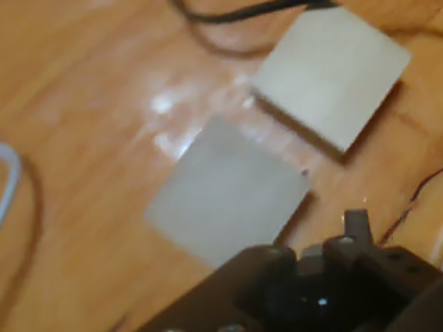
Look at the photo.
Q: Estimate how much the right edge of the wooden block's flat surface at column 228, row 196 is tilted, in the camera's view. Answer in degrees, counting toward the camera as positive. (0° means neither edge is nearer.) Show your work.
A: Normal (right, down, forward): [-0.08, -0.06, -0.99]
Result: 4
